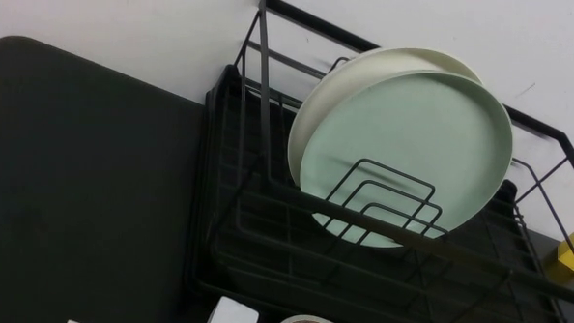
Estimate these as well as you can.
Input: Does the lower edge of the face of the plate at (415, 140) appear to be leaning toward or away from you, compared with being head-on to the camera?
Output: away
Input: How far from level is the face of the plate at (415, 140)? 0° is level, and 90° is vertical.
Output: 86 deg
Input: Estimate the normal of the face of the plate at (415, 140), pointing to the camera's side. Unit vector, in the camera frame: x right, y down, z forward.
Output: (0.02, 0.55, -0.84)
